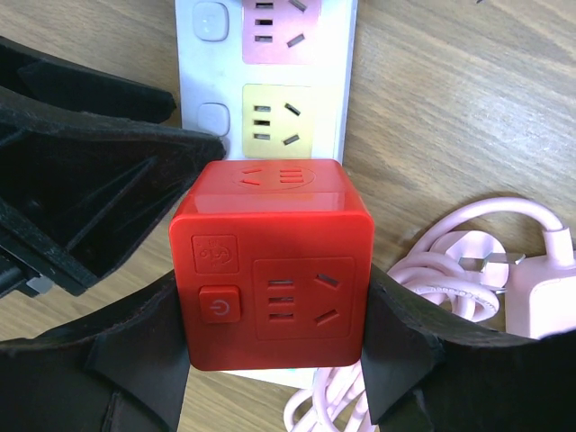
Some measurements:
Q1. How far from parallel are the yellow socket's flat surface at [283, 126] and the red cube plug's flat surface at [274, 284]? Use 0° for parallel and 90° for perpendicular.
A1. 12 deg

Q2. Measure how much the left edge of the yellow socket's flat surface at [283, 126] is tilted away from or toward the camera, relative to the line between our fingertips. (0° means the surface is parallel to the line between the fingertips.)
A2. away from the camera by 9 deg

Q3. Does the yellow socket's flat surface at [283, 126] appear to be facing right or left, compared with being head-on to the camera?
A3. left

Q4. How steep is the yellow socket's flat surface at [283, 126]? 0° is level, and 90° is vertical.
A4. 4 deg

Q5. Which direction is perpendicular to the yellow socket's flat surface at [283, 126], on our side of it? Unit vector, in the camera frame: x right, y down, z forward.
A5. (-0.16, 0.31, -0.94)

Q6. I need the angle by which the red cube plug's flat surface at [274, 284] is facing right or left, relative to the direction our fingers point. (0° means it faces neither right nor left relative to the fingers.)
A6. right by 3 deg

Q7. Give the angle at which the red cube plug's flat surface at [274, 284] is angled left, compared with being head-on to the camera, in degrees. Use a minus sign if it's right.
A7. -1

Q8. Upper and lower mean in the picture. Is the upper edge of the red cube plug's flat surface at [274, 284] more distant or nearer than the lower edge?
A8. nearer

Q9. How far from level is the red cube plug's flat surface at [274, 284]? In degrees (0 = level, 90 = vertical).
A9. 15 deg

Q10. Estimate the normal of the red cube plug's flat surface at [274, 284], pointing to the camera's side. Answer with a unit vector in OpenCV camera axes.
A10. (0.04, 0.34, -0.94)

